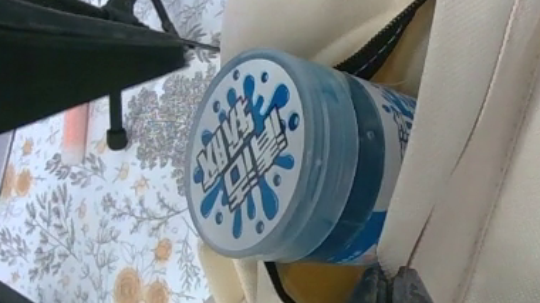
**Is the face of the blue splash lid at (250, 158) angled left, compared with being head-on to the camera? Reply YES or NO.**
YES

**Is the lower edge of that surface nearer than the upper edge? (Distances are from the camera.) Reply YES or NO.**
YES

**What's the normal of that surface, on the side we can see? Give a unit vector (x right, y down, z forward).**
(-0.77, -0.18, -0.61)

